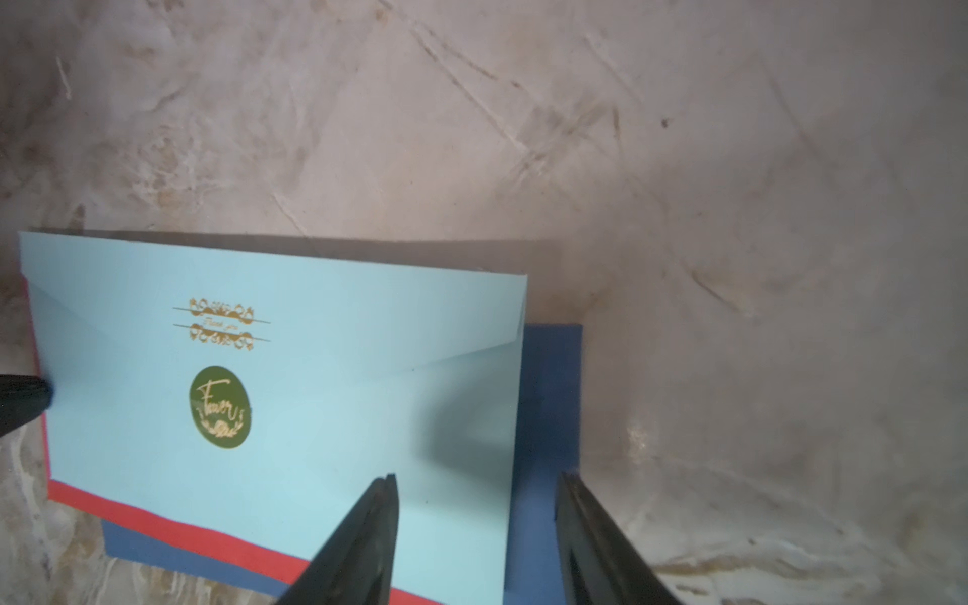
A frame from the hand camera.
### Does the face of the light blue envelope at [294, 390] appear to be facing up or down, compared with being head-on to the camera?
Down.

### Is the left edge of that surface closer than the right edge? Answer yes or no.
No.

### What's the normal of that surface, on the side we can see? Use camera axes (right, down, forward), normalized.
(-0.19, 0.13, -0.97)

